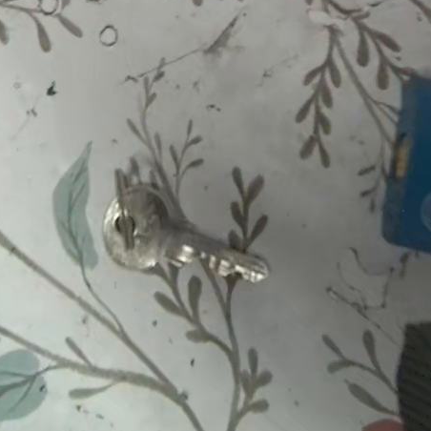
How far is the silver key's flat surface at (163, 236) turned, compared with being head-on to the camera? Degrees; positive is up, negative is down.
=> -12
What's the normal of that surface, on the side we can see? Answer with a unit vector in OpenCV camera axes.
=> x=-0.02, y=0.18, z=-0.98
